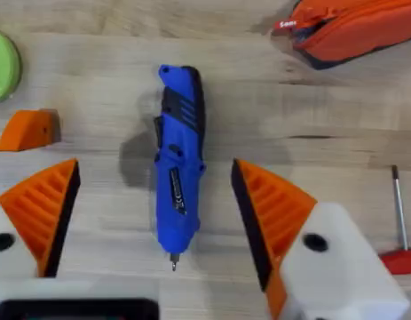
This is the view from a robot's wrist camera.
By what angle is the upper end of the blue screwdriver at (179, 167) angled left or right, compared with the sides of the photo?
right by 3°
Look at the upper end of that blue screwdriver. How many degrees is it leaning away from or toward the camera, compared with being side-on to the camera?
toward the camera by 6°
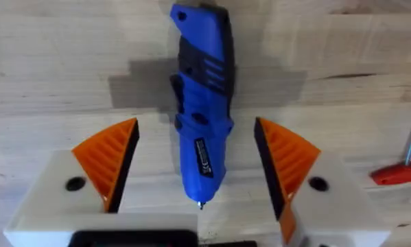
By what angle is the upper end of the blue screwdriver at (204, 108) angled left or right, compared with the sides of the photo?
right by 3°
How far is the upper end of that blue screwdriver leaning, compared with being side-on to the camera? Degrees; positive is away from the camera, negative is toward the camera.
-31
